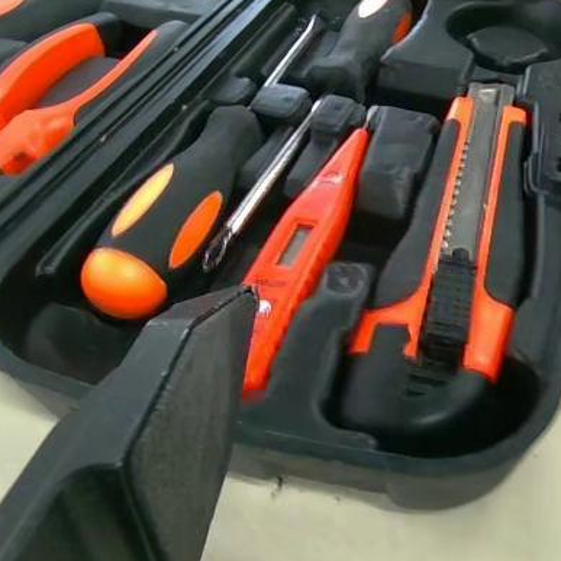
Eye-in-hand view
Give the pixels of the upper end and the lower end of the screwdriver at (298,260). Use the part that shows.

(360,127) and (236,396)

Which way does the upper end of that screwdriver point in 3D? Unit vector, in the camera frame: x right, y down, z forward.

x=0.33, y=-0.71, z=0.62

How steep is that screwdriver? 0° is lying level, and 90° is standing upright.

3°.

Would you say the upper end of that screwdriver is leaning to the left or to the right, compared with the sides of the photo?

To the right.

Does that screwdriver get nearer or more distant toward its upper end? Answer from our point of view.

More distant.

